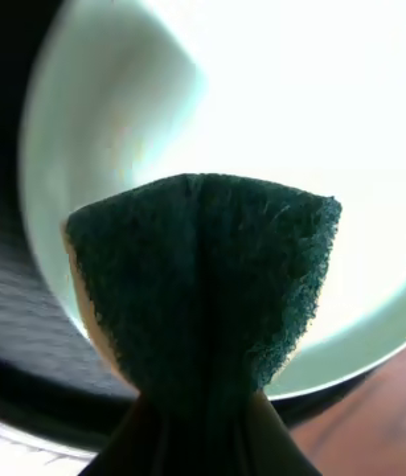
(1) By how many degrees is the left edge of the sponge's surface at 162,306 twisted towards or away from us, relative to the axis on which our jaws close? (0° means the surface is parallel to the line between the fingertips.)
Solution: away from us by 1°
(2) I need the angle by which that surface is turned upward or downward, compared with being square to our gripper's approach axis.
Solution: upward by 35°
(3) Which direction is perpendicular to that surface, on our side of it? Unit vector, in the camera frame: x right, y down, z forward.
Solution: x=0.00, y=-0.17, z=-0.99
